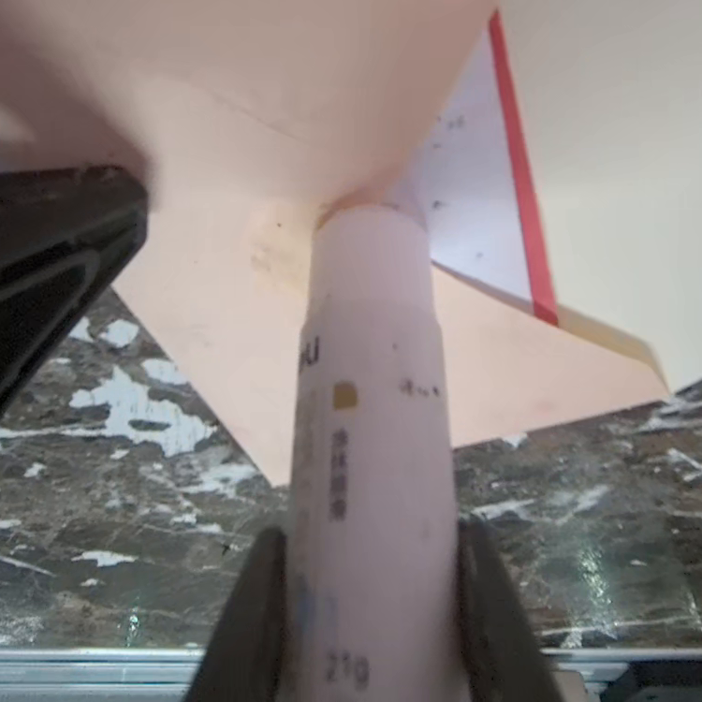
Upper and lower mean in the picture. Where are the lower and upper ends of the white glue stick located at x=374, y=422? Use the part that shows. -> x=374, y=701 and x=373, y=205
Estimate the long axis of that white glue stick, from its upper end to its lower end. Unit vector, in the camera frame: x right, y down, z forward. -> (-0.02, 0.88, -0.48)
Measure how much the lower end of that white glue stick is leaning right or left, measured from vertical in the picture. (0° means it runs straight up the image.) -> 0°
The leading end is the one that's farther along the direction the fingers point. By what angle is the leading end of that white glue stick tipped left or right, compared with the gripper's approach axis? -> 1° right
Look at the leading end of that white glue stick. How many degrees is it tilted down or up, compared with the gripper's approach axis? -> 17° up
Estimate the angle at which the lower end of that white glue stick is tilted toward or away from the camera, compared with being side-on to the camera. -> 26° toward
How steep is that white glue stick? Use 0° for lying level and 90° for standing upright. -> 84°
